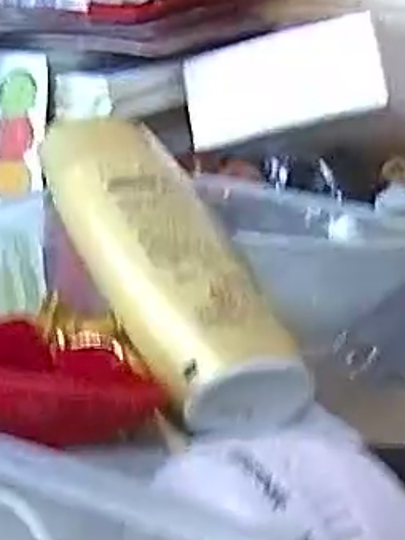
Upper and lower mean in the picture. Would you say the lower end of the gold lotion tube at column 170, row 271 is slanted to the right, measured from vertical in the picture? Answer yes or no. Yes.
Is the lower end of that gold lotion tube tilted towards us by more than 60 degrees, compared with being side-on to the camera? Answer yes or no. No.
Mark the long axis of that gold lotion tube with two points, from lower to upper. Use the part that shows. column 263, row 433 and column 70, row 114
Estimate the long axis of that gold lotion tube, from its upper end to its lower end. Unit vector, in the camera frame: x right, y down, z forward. x=0.41, y=0.70, z=-0.59
